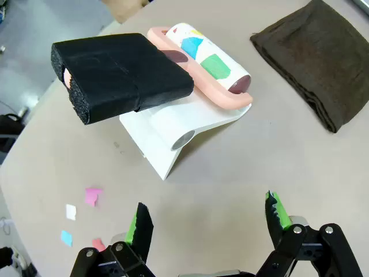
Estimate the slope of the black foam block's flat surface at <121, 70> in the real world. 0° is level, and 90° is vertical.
46°.
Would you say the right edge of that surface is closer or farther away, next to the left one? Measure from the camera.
Farther away.
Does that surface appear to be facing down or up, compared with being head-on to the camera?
Up.
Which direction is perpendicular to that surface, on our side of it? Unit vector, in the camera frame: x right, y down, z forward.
[0.41, -0.57, -0.71]
